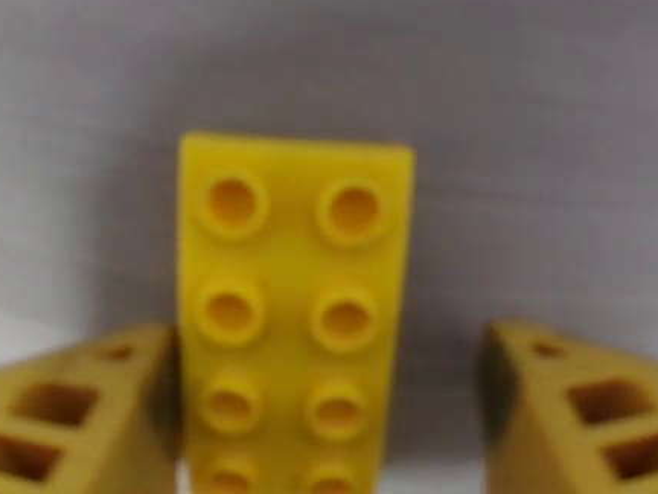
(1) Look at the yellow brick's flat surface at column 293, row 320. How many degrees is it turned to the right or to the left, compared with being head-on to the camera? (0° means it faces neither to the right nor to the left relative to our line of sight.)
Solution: to the left by 3°
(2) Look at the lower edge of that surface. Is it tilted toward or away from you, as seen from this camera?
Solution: away from me
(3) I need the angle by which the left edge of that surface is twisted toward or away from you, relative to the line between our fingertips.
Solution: toward me by 1°
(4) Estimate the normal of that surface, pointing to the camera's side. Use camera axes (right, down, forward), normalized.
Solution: (0.01, 0.30, -0.96)
